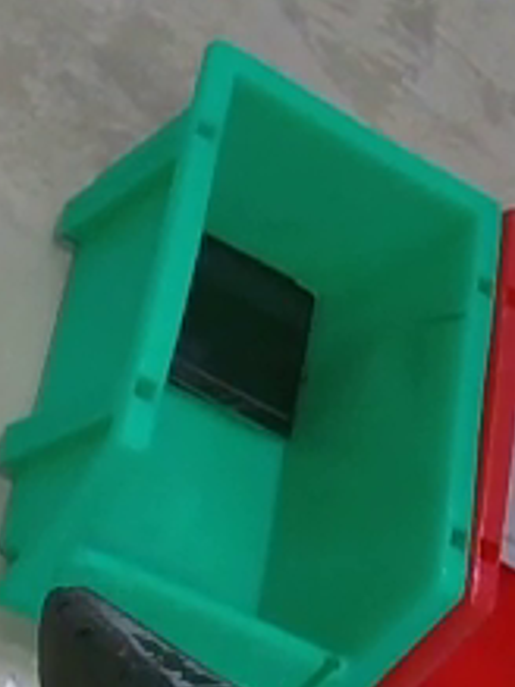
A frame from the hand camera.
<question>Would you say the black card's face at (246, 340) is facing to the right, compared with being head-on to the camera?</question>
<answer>Yes</answer>
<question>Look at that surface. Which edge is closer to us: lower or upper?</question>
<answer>The lower edge</answer>
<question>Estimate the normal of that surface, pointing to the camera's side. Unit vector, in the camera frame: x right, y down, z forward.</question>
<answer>x=0.64, y=-0.26, z=-0.73</answer>
